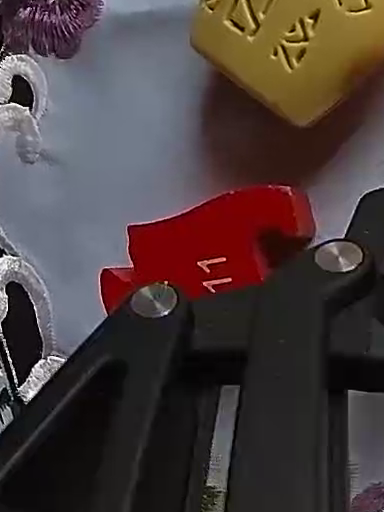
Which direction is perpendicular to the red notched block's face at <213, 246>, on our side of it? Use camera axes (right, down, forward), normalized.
x=-0.40, y=0.03, z=-0.92
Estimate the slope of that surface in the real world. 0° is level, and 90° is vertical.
4 degrees
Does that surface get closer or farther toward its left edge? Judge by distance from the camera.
Farther
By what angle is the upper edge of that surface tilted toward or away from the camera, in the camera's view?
Toward the camera by 1 degree
